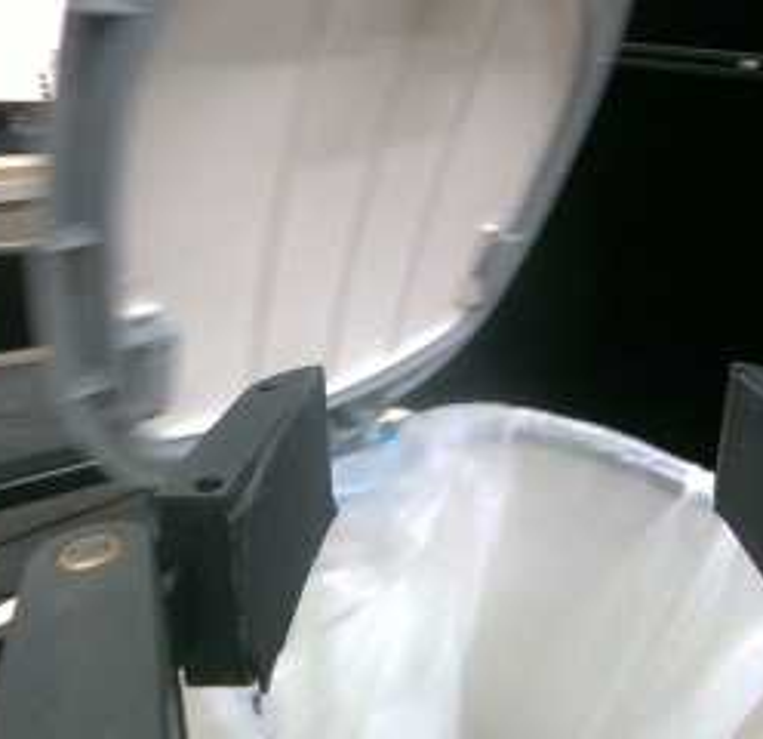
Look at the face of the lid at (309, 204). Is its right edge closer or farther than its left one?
farther
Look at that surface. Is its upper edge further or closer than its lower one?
closer
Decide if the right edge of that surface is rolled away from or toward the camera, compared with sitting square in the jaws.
away from the camera
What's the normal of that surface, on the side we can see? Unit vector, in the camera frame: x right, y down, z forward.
(0.68, 0.57, -0.47)
